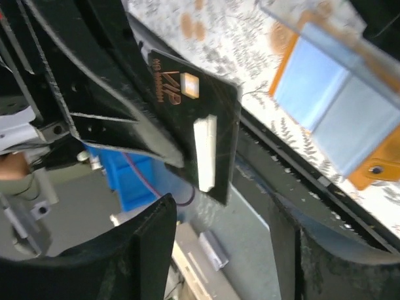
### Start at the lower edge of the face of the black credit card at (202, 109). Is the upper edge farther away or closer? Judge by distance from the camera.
Closer.

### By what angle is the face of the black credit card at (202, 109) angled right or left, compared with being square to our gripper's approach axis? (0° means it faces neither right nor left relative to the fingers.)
40 deg left.

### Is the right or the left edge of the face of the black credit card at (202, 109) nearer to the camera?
The right edge.

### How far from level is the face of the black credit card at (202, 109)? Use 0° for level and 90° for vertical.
15 deg.

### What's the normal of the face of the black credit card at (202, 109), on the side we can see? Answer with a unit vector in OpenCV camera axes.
x=-0.68, y=0.44, z=-0.58

